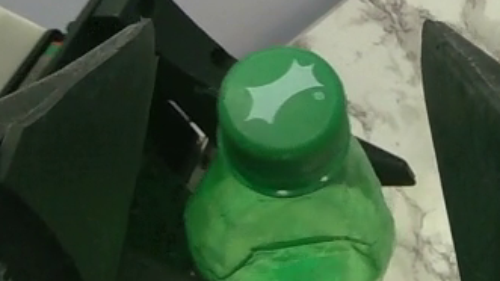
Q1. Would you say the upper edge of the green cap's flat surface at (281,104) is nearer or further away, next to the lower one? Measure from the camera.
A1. further away

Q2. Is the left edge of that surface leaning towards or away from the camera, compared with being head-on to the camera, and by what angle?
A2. 2° away from the camera

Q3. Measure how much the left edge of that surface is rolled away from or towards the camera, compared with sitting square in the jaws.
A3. 1° towards the camera

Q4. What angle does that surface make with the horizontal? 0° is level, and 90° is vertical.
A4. 24°

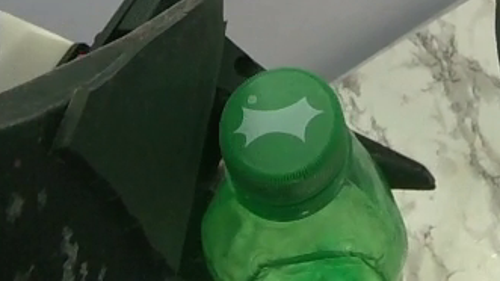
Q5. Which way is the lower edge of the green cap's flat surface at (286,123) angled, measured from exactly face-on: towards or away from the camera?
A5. towards the camera

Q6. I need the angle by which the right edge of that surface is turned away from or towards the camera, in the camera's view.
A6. 6° towards the camera

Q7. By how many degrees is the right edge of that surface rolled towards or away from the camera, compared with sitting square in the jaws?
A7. 3° away from the camera

